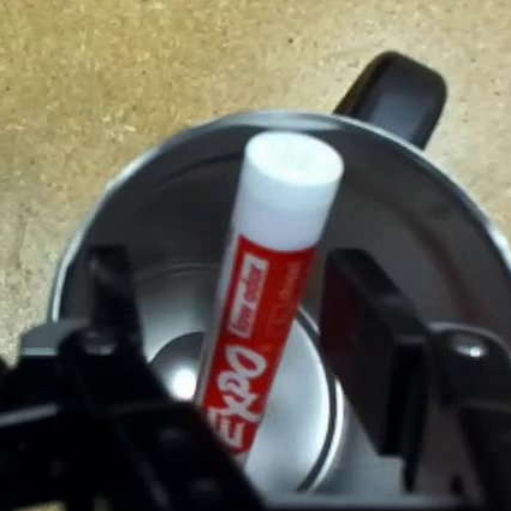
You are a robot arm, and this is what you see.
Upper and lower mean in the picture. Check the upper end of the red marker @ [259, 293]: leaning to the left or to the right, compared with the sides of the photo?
to the right

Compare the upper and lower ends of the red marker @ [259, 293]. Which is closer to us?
the upper end

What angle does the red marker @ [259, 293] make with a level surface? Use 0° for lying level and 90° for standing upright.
53°

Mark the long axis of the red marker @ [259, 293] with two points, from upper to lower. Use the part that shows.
[300, 135] and [217, 455]

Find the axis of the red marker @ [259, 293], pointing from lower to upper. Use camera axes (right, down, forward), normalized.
x=0.20, y=-0.79, z=-0.58

